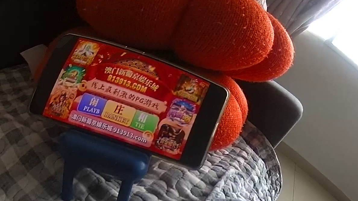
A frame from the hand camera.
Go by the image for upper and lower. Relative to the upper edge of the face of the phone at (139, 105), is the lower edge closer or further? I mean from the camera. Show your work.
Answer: Normal (right, down, forward): (0.18, -0.21, -0.96)
Result: Closer
